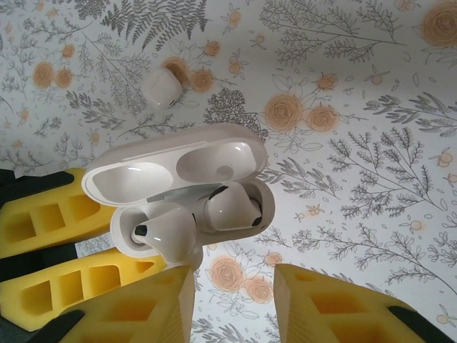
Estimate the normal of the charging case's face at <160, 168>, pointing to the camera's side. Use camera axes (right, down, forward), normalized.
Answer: [0.11, 0.72, -0.69]
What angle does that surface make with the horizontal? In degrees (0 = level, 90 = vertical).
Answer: 52°
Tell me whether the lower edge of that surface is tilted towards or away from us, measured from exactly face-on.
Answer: away
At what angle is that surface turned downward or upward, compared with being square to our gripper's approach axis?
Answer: down by 21°
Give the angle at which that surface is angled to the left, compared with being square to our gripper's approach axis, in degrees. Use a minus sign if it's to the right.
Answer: -6
